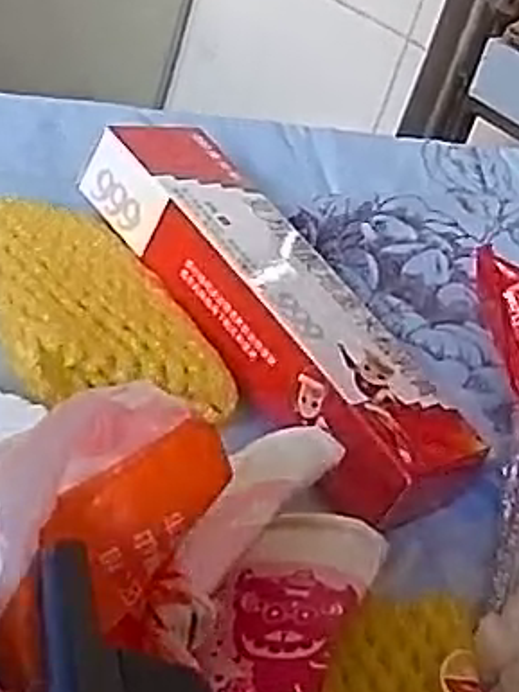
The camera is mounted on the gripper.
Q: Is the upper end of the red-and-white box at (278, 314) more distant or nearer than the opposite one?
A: more distant
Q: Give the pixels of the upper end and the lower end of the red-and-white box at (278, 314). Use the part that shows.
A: (109, 127) and (442, 505)
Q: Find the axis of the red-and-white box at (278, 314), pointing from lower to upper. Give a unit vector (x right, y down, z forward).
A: x=-0.59, y=-0.69, z=0.41
